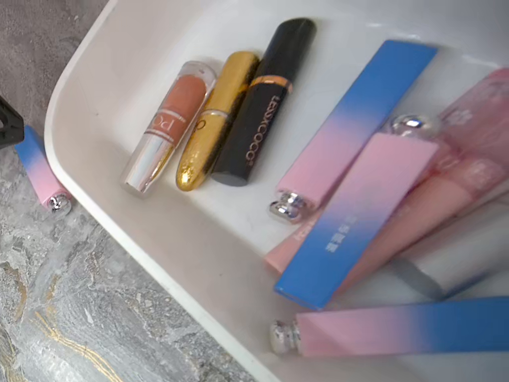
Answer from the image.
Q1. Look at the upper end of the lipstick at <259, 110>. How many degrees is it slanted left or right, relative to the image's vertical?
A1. right by 26°

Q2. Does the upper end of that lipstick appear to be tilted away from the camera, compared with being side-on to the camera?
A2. yes

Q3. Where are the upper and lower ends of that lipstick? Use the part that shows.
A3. <304, 18> and <223, 183>

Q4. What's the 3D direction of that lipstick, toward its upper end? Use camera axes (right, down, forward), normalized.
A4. x=0.35, y=-0.88, z=0.33

